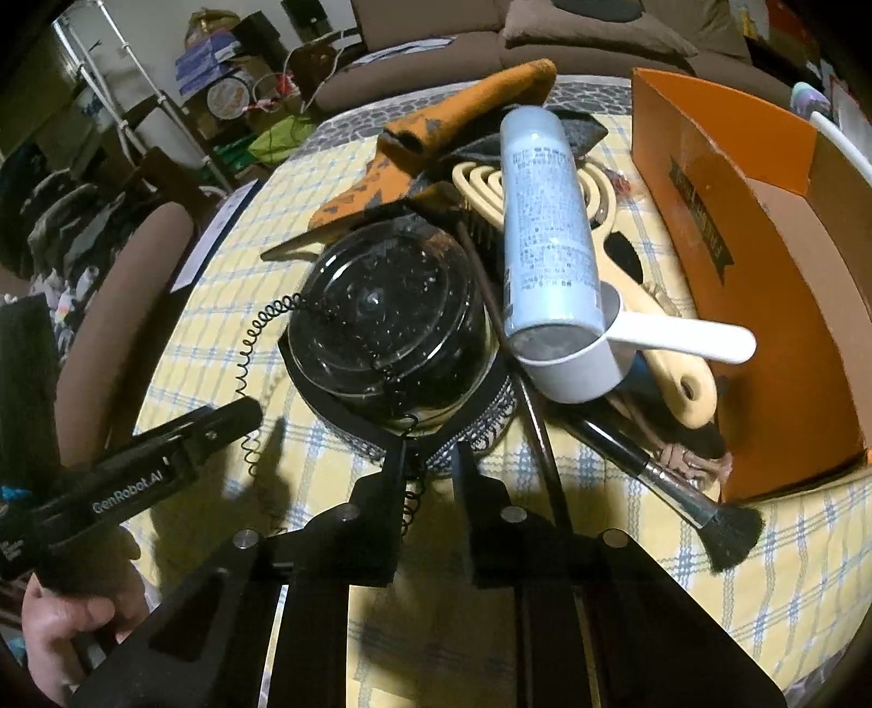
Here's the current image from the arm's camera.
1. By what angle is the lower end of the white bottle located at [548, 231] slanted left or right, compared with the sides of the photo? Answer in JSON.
{"direction": "right", "degrees": 6}
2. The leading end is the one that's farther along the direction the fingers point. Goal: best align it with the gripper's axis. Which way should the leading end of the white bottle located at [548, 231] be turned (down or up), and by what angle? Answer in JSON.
{"turn": "down", "degrees": 58}
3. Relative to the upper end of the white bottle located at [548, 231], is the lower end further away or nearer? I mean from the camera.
Nearer.
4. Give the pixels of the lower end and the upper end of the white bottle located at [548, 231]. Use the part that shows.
[555, 360] and [527, 106]
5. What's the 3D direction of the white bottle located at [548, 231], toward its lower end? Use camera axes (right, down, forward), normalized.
x=-0.10, y=0.94, z=-0.31
